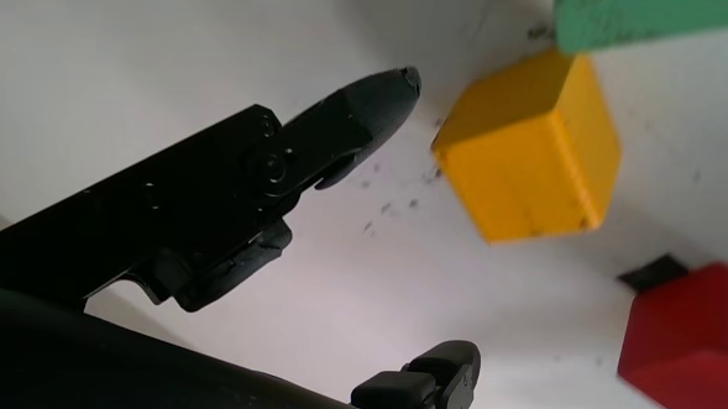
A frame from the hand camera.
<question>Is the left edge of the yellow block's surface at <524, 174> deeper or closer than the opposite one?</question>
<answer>Deeper.</answer>
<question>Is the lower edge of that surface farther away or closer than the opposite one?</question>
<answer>Farther away.</answer>
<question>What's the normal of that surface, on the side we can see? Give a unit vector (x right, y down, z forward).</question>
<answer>[-0.45, 0.64, -0.62]</answer>
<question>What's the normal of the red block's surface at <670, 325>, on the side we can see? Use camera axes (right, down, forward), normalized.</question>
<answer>[-0.83, -0.56, -0.02]</answer>
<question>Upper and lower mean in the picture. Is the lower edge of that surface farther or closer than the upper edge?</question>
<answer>Closer.</answer>
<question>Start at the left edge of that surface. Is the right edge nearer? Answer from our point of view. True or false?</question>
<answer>True.</answer>
